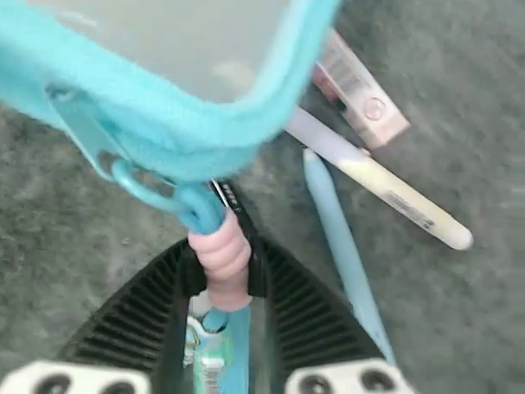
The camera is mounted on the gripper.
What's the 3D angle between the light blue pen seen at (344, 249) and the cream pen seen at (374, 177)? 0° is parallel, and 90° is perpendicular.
35 degrees.
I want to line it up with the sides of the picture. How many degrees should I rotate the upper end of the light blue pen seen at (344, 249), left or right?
Turn it right by 20 degrees.
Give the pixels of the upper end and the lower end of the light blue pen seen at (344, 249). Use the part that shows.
(307, 148) and (387, 366)
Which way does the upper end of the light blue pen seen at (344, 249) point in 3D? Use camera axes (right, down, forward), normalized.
(-0.34, -0.94, 0.01)
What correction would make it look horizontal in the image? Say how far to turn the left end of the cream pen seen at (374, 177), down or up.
Turn it down by 36 degrees.
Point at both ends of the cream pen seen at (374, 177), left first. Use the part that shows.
(289, 116) and (469, 246)
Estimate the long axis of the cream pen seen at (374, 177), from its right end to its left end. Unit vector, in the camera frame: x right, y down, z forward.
(-0.81, -0.58, -0.07)
